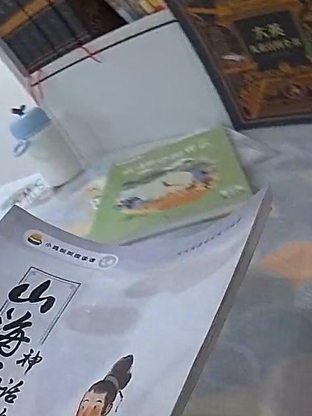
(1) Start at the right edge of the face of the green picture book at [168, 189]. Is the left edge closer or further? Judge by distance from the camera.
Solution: further
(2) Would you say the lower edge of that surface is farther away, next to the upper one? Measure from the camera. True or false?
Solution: false
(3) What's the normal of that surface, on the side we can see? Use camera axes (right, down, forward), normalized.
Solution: [-0.39, -0.82, -0.42]
